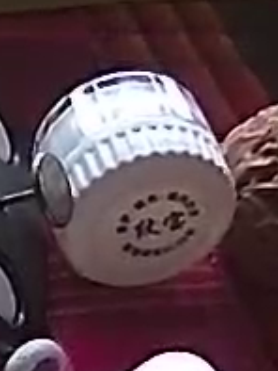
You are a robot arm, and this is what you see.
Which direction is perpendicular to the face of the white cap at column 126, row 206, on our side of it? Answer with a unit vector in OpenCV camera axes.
[0.28, 0.65, -0.70]
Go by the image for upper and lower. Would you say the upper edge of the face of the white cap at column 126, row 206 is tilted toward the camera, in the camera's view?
yes
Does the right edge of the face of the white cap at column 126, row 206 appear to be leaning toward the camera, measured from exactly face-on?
no
